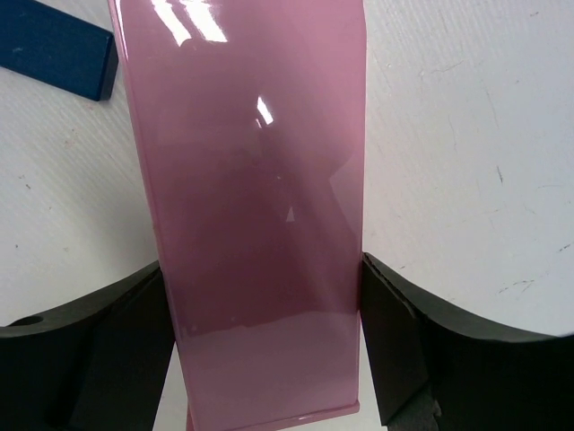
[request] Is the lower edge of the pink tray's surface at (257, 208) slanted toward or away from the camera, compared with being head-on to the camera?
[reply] away from the camera
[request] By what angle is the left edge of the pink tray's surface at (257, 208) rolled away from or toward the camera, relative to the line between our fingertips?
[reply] 12 degrees toward the camera
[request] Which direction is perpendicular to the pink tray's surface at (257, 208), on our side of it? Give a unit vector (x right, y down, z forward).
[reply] [0.20, 0.30, -0.93]
